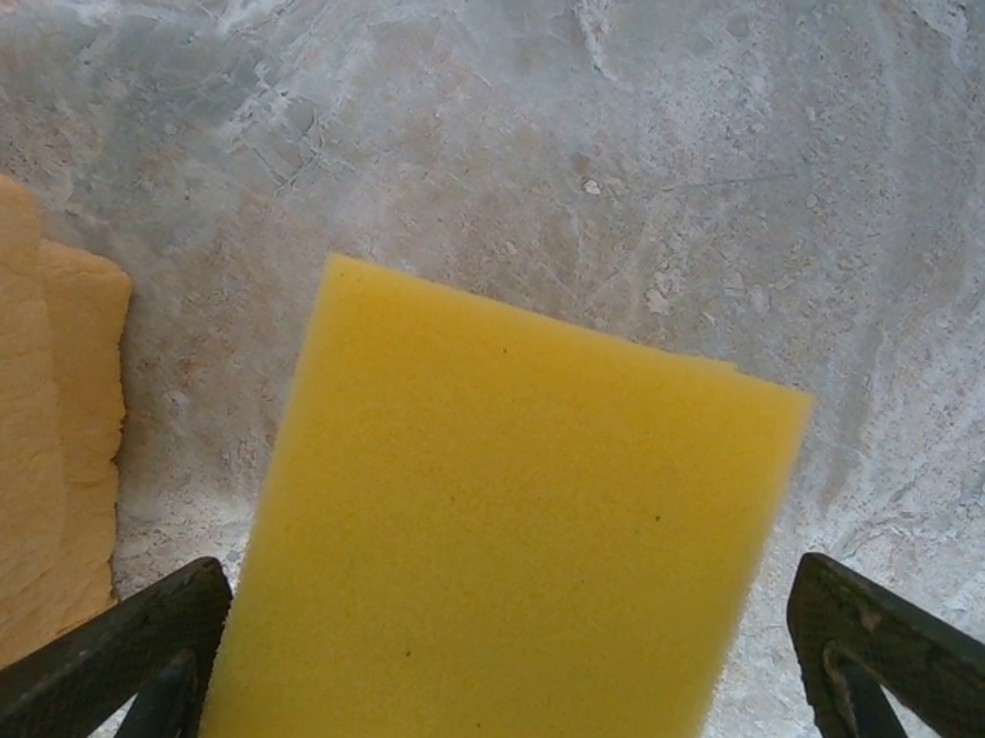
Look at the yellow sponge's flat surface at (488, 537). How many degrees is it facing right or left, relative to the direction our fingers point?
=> 3 deg right
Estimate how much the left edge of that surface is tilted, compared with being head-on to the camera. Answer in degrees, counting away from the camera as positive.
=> 0
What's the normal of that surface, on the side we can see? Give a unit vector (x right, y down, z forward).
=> [0.01, -0.02, -1.00]
